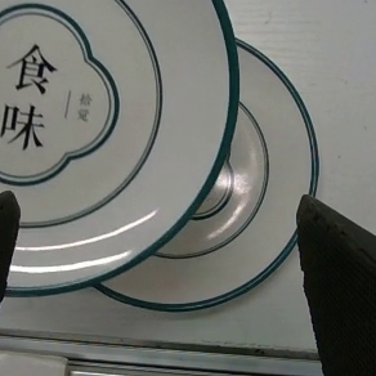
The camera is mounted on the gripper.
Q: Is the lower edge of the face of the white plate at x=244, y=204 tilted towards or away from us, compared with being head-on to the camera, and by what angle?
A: 3° towards us
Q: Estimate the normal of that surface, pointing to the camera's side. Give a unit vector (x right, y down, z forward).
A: (-0.06, -0.08, -1.00)
